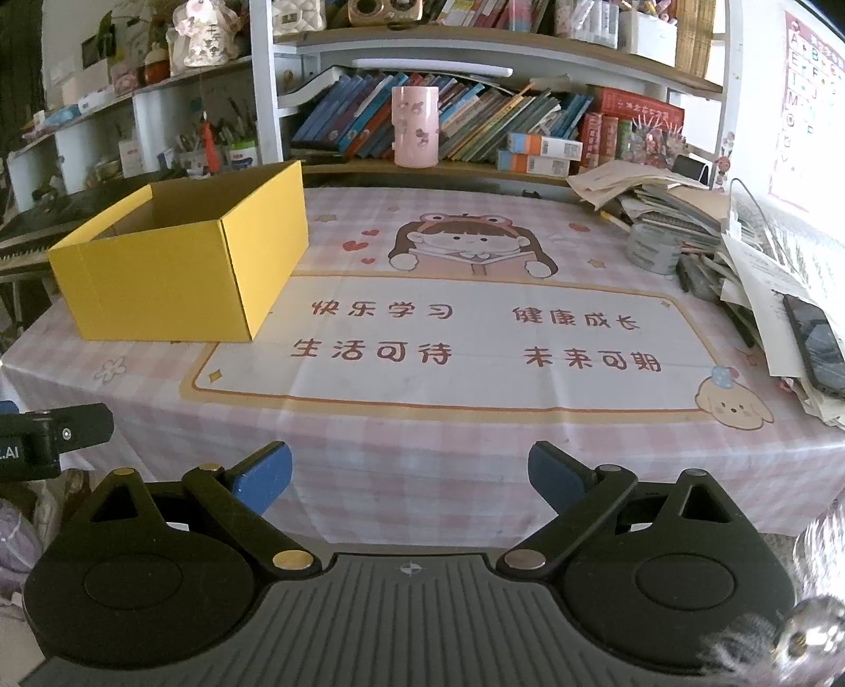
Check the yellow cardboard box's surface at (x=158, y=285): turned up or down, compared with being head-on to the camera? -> down
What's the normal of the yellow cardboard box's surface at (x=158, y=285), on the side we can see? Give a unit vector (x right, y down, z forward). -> (0.00, 0.63, -0.78)
